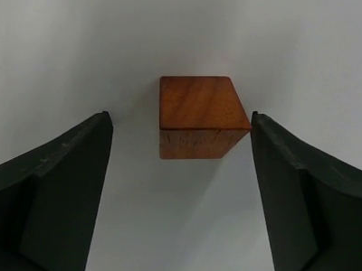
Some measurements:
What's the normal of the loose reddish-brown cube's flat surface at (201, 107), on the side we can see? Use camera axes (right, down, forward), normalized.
(0.02, -0.77, -0.64)
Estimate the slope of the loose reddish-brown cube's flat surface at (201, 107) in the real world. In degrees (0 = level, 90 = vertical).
83 degrees
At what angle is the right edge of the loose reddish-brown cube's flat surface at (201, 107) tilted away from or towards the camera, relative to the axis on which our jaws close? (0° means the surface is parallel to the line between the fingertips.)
away from the camera by 3 degrees
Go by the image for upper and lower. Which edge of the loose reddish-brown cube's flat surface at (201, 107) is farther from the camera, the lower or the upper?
the upper edge
